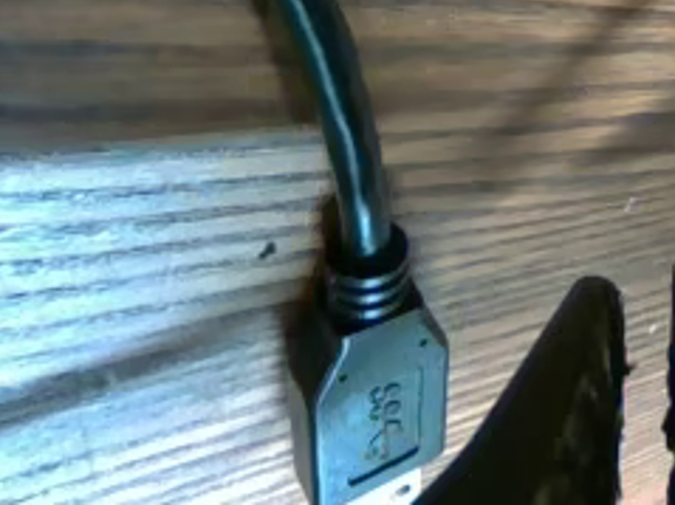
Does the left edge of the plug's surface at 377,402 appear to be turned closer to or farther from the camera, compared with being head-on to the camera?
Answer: closer
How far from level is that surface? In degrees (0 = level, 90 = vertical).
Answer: 7°
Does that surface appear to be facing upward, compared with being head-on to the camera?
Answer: no
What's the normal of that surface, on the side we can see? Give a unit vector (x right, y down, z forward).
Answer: x=0.38, y=0.65, z=-0.66
